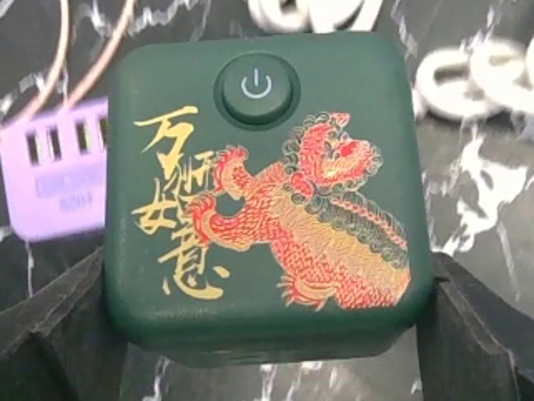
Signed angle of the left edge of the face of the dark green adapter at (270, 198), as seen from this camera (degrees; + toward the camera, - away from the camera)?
-4
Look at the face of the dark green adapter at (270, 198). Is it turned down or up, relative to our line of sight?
up
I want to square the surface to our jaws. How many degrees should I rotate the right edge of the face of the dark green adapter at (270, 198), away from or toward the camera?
turn it away from the camera by 1°
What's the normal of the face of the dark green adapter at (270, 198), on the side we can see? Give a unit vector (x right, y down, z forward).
(-0.07, -0.29, -0.95)
